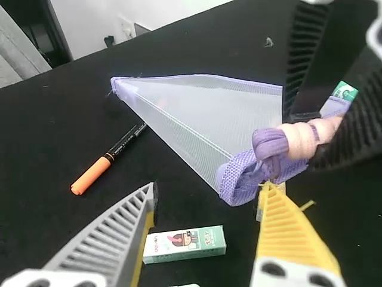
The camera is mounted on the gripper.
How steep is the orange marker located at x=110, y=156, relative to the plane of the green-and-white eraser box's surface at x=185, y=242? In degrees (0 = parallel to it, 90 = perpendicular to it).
7 degrees

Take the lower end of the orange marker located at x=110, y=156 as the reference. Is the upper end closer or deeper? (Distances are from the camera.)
Deeper

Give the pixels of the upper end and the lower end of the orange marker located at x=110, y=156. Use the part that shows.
x=144, y=122 and x=73, y=193

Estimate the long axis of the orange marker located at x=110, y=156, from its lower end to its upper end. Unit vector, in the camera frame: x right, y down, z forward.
[0.44, -0.61, 0.65]

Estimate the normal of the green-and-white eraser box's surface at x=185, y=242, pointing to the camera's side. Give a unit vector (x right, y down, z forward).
[-0.08, -0.67, -0.74]

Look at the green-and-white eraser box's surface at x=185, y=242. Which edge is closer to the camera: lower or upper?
The lower edge

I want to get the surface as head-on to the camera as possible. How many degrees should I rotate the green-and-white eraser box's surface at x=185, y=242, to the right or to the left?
Turn it 6 degrees to the right

